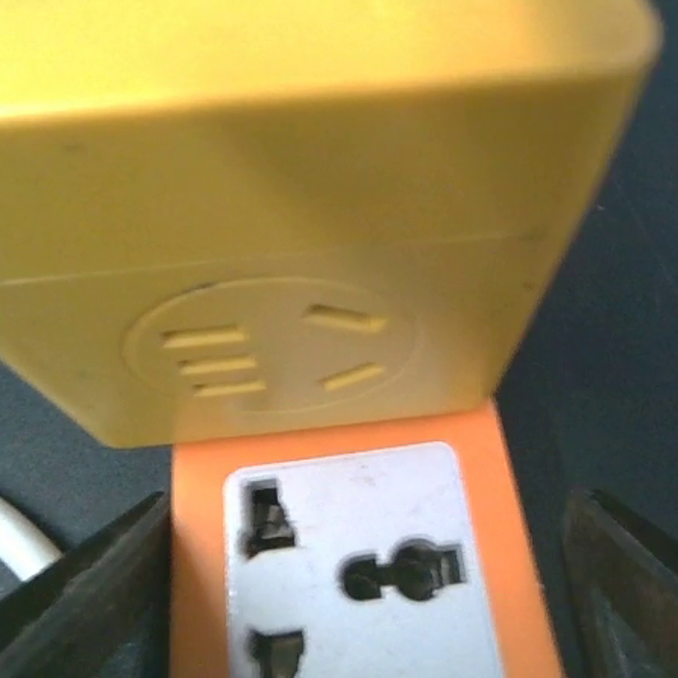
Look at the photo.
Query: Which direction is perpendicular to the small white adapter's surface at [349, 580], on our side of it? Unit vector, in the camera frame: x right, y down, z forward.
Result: (-0.02, -0.45, -0.89)
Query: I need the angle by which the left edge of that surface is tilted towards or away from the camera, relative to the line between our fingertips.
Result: Towards the camera by 2°.
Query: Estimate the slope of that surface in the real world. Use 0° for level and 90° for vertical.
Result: 1°.
